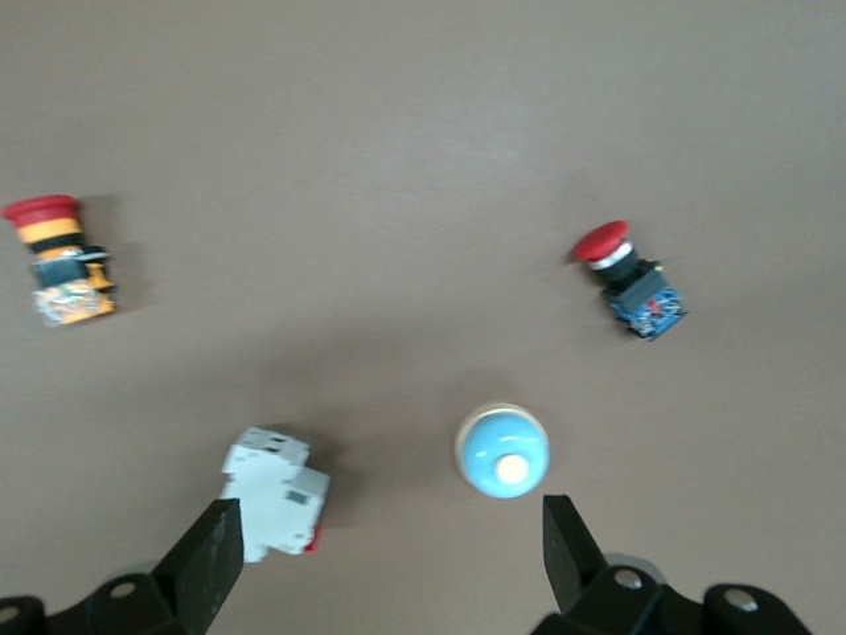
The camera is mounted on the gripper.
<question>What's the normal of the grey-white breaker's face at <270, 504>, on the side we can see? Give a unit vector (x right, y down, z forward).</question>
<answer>x=0.06, y=0.12, z=-0.99</answer>
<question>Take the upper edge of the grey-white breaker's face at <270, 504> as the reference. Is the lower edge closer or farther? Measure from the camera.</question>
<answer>farther</answer>
